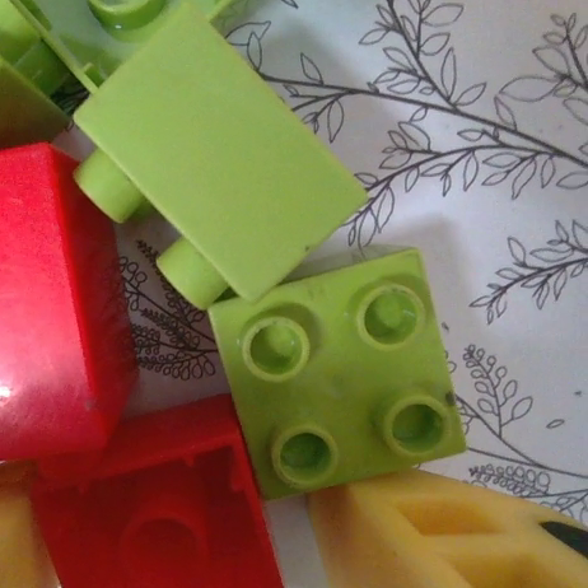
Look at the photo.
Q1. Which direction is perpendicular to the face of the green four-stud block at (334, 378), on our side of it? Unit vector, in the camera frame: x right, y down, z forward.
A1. [0.15, 0.17, -0.97]

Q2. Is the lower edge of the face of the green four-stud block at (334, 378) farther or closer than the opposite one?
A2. Farther.

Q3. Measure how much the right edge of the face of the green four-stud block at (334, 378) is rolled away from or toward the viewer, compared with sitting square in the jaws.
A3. 4 degrees toward.

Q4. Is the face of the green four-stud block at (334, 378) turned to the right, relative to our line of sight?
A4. Yes.

